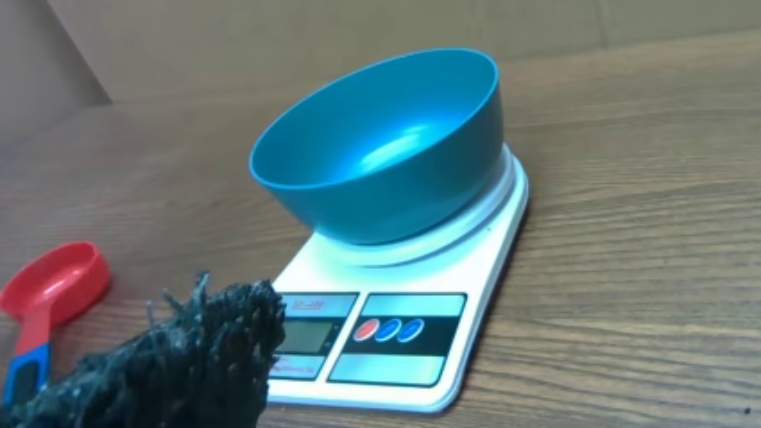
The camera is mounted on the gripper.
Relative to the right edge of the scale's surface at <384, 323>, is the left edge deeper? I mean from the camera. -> Yep
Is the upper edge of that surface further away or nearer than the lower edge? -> Further away
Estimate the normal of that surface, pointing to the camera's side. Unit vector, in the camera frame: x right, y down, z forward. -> x=-0.42, y=-0.69, z=-0.59
